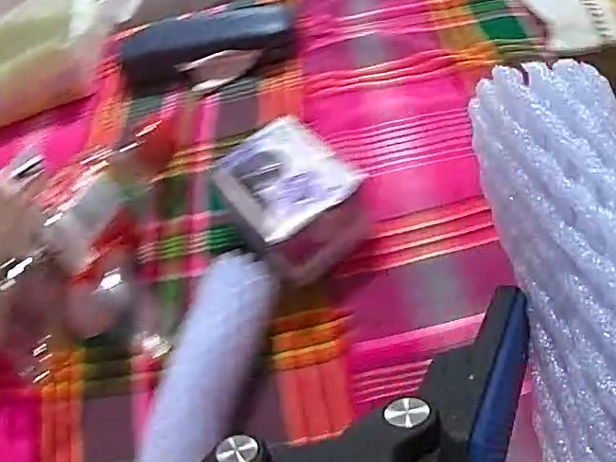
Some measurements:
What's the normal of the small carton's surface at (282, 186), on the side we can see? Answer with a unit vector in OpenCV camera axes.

(-0.23, -0.64, -0.73)

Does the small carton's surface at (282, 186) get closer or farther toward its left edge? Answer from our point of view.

farther

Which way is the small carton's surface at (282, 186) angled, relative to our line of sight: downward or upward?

up

